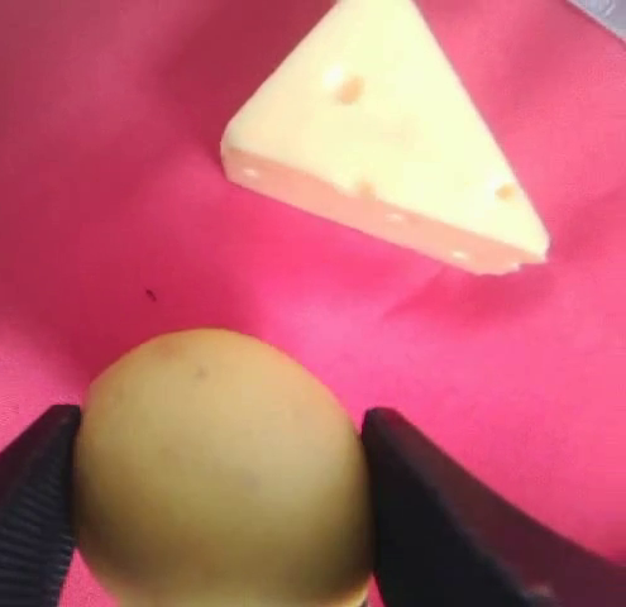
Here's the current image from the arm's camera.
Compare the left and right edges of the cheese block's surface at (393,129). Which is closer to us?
left

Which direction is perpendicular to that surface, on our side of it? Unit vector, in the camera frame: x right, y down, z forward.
x=0.08, y=0.04, z=-1.00

